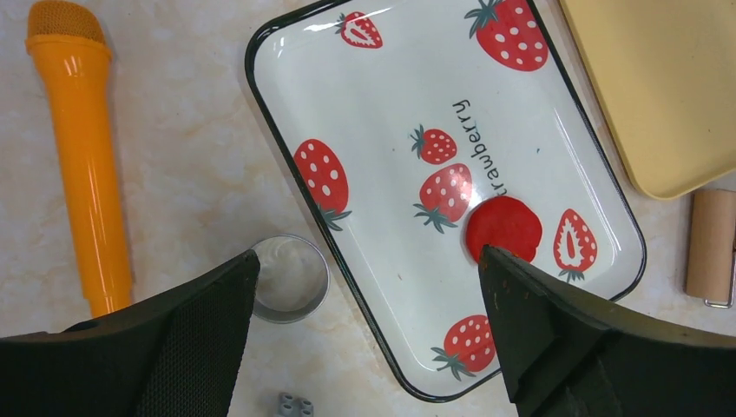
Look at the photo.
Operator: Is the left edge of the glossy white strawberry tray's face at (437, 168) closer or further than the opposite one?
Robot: Closer
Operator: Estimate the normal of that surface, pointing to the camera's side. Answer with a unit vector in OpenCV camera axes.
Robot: [0.13, -0.03, -0.99]
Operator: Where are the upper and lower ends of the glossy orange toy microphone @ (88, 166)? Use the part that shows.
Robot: (61, 0) and (111, 314)
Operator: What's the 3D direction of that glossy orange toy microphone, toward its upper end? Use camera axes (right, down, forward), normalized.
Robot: [-0.10, -0.99, -0.07]
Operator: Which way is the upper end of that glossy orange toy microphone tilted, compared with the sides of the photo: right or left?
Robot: Left
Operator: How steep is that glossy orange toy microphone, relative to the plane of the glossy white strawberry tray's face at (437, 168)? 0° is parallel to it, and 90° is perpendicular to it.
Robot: 5°
